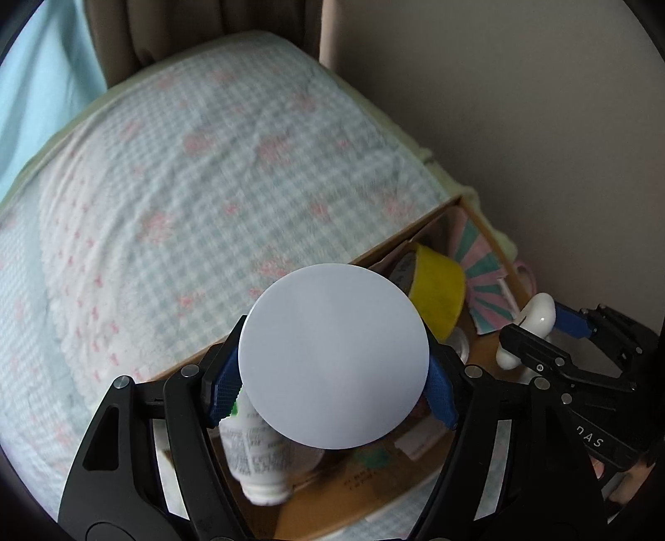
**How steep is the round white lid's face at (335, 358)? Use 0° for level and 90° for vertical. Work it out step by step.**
Normal (right, down, forward): x=0.13, y=-0.32, z=-0.94
Up: x=0.14, y=-0.22, z=-0.97
Result: 6°

